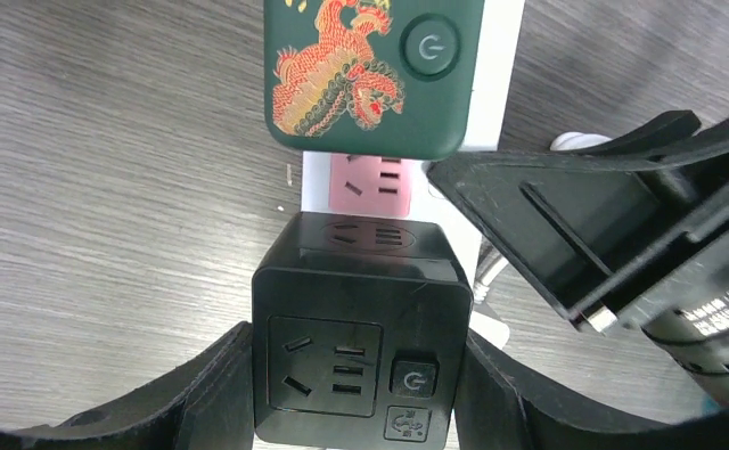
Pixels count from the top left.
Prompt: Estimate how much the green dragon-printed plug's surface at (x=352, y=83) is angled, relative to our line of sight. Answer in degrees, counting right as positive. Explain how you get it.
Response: Normal (right, down, forward): x=0.04, y=0.30, z=-0.95
Result: 1

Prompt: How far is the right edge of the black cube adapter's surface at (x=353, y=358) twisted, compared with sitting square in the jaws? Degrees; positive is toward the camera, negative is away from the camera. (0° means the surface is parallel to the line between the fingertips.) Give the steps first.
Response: Normal (right, down, forward): x=-0.02, y=0.22, z=-0.98
Line between the fingertips: x=1.00, y=0.00, z=0.01
Result: 2

